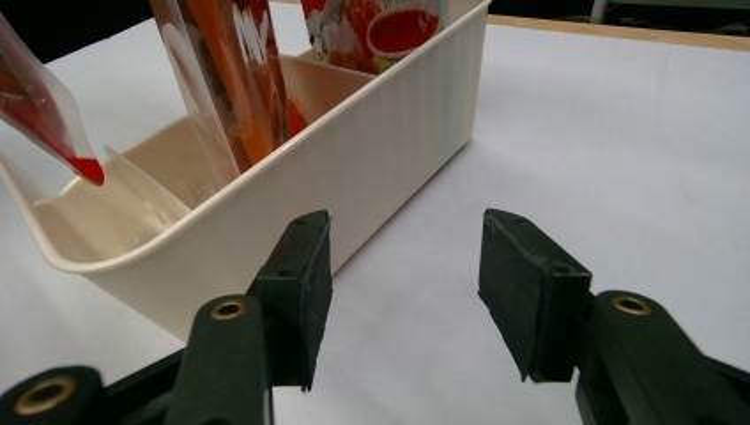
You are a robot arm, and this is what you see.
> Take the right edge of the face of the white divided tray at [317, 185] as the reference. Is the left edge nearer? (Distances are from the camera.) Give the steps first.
Normal (right, down, forward): [0.77, 0.43, -0.48]
Result: Yes
